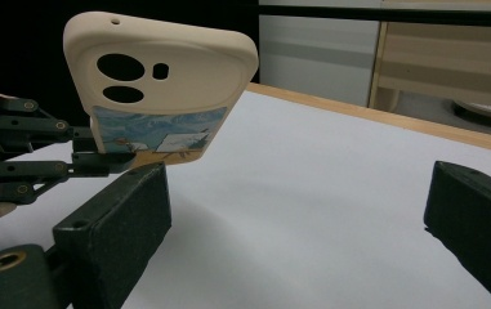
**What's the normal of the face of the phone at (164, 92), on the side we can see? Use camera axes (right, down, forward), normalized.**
(0.19, 0.92, -0.34)

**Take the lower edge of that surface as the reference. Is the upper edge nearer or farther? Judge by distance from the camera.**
nearer

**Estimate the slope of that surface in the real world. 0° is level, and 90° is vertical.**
51°

